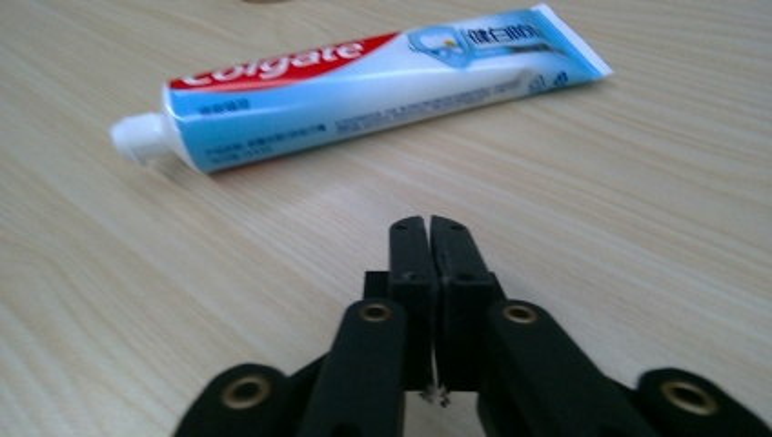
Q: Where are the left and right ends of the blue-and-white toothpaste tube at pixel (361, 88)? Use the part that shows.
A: (116, 145) and (609, 33)
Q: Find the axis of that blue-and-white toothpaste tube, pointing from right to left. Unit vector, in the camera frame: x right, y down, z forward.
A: (-0.94, 0.28, -0.21)
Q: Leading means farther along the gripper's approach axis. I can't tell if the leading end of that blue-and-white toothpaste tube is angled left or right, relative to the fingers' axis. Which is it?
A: Right
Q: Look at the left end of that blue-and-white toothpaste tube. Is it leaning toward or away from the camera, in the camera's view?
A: Toward
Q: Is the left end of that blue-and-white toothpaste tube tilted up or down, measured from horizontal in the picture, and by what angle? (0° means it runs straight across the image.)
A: 13° down
